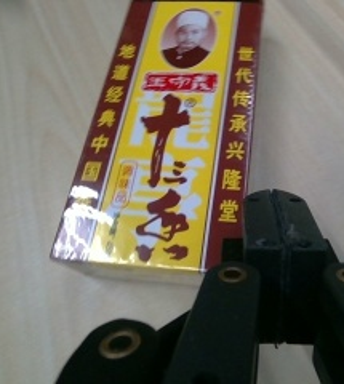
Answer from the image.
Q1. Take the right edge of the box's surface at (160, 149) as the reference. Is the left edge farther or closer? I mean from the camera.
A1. Farther

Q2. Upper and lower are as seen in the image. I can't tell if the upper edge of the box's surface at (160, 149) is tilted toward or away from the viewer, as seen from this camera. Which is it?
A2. Away from the viewer

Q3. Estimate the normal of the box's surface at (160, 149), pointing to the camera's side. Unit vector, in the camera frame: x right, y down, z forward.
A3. (-0.25, -0.38, -0.89)

